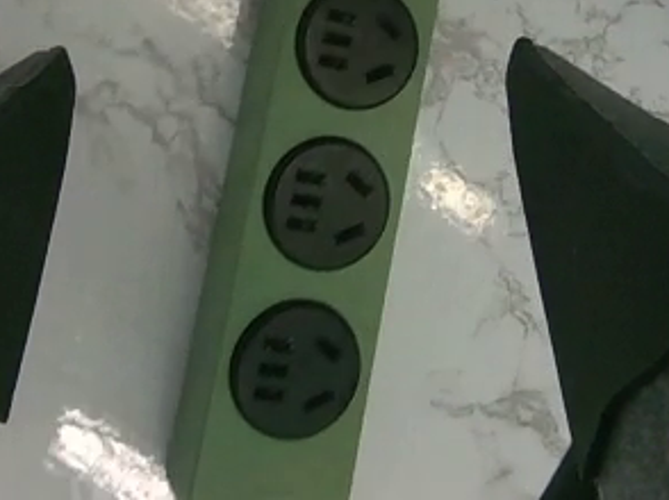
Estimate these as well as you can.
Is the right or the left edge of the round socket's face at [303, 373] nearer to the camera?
The left edge
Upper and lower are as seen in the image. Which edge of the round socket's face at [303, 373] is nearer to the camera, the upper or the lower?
The upper edge
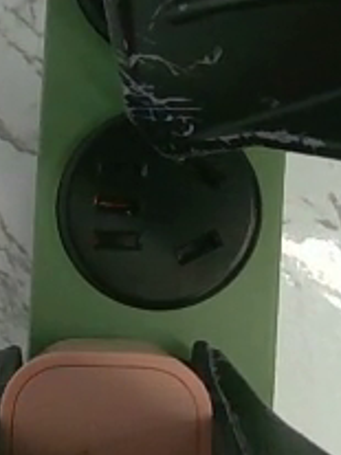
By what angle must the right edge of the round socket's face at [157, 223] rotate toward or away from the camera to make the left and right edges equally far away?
Turn it toward the camera by 5°
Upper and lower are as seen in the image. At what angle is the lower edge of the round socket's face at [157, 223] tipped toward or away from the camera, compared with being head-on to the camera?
Toward the camera by 6°
